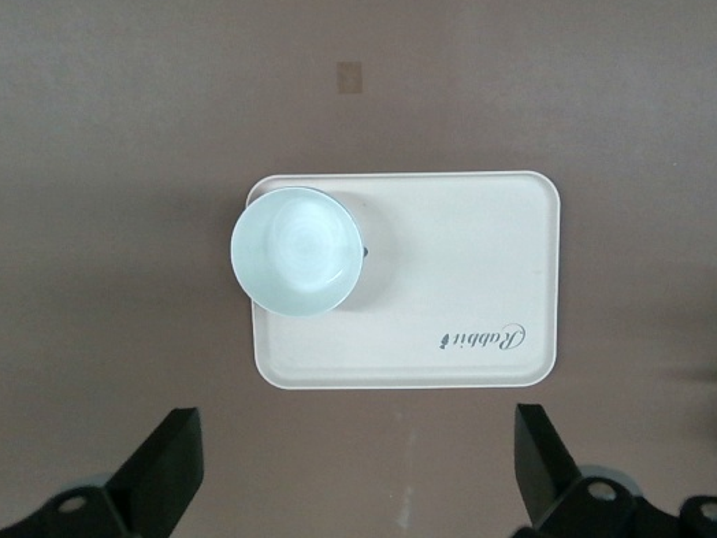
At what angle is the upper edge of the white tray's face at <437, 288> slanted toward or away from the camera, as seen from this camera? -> Toward the camera by 16°.
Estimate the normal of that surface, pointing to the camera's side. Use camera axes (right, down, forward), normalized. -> x=-0.09, y=0.24, z=-0.97
